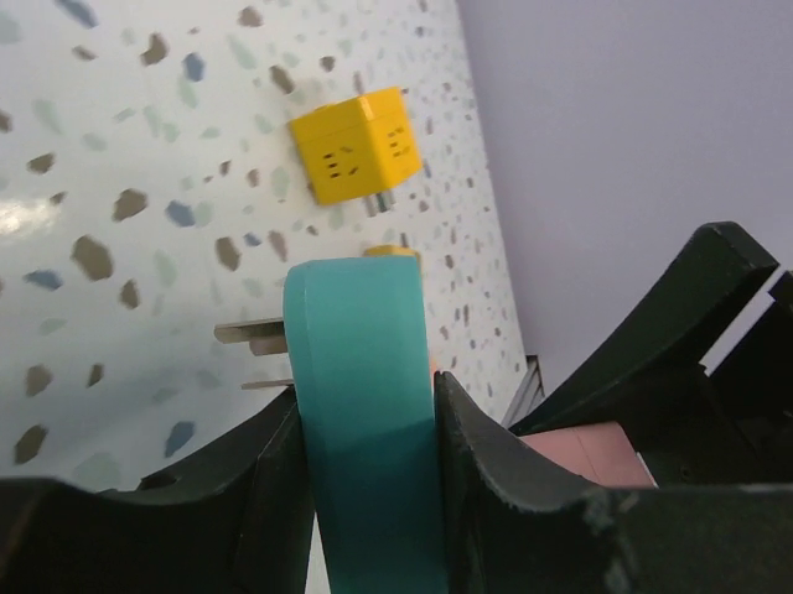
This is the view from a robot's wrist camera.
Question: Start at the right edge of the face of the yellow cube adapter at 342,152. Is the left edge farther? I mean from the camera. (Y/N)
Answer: Y

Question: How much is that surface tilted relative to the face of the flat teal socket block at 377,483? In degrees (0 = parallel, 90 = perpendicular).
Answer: 32 deg.

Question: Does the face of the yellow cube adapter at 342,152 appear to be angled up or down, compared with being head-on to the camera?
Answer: Down.

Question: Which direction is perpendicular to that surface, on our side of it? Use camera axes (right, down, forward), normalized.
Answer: x=-0.40, y=0.46, z=-0.79

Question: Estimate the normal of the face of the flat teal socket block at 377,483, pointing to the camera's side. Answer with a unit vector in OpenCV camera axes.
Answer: x=0.07, y=0.23, z=-0.97

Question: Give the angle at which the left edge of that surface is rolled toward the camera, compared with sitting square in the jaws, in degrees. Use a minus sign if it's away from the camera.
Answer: 4

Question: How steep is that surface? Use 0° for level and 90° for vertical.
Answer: 59 deg.

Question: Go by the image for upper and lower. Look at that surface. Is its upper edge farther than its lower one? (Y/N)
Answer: N

